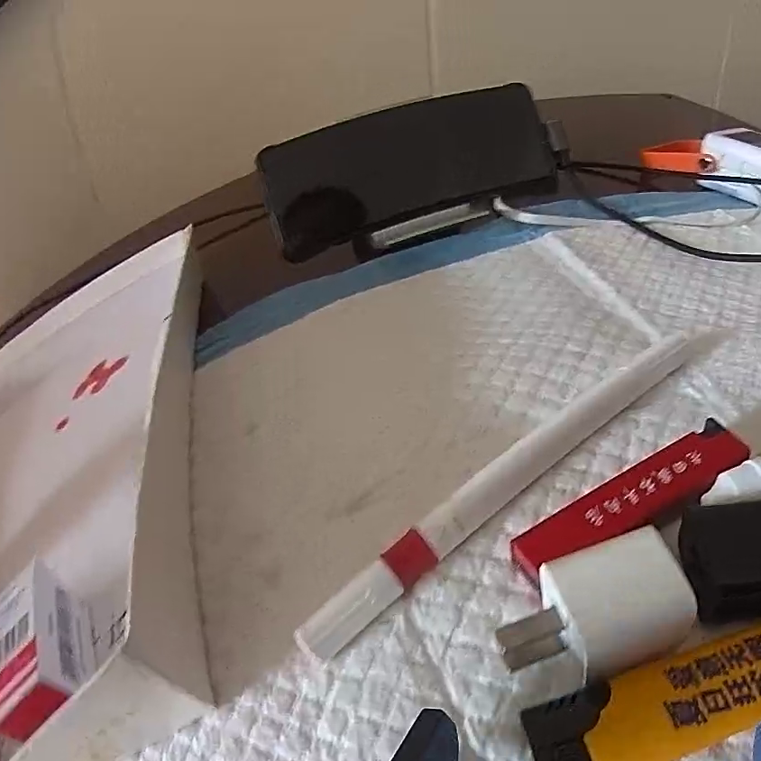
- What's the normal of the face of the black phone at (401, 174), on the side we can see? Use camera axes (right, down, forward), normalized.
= (0.14, 0.11, -0.98)
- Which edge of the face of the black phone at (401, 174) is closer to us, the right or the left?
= left
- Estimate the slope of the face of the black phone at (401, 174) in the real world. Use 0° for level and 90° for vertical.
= 62°
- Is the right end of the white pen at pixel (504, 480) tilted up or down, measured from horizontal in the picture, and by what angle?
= up by 39°
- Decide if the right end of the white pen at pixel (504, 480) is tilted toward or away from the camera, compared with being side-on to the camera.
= away
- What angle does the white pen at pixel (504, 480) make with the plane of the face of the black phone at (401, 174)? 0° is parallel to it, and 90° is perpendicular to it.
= 16°
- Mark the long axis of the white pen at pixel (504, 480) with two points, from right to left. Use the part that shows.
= (716, 323) and (307, 655)
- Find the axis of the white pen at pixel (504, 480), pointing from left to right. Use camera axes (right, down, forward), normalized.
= (0.79, -0.51, 0.33)
